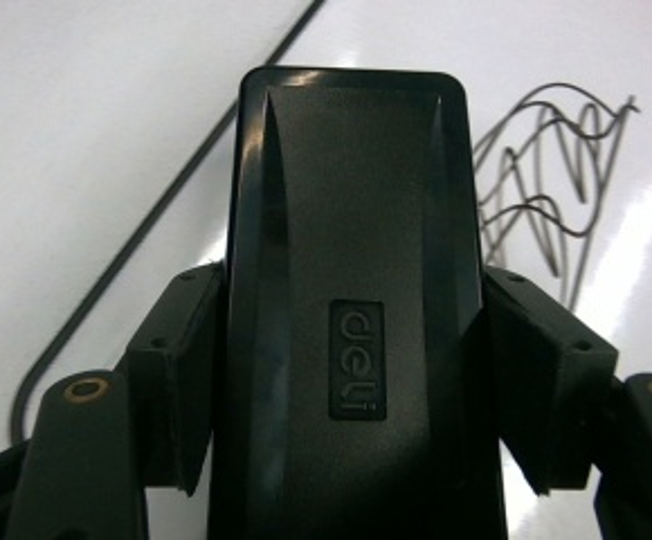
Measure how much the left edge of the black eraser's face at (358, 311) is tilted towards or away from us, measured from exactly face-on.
towards us by 8°
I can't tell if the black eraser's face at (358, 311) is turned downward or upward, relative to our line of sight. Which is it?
upward
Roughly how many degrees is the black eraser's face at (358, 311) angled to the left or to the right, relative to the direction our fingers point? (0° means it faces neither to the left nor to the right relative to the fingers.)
to the right by 2°
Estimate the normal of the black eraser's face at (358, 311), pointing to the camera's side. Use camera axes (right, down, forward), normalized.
(0.07, -0.34, -0.94)
